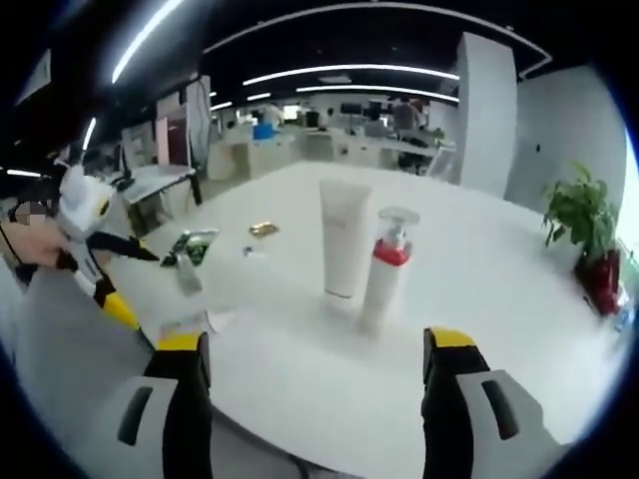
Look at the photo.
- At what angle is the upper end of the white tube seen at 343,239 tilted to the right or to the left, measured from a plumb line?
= left by 1 deg
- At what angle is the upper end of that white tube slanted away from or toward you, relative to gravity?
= away by 4 deg
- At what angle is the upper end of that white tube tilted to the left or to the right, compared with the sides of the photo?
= right by 3 deg
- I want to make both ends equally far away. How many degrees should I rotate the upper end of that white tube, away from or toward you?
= turn it away from me by 31 deg
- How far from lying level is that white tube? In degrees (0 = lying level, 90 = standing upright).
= 86 deg
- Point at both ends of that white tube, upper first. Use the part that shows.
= 346,180 and 339,297
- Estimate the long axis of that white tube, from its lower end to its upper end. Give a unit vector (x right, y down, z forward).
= (0.00, -0.88, -0.48)
